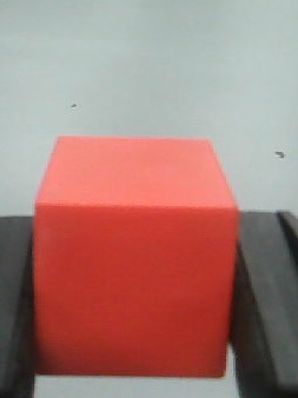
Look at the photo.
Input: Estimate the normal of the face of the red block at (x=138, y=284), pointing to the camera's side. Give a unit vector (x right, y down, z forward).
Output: [0.08, 0.49, -0.87]
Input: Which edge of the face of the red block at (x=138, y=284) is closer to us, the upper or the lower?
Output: the upper edge
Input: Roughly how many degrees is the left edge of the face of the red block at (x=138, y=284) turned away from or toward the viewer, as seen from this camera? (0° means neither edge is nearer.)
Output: toward the viewer by 4°
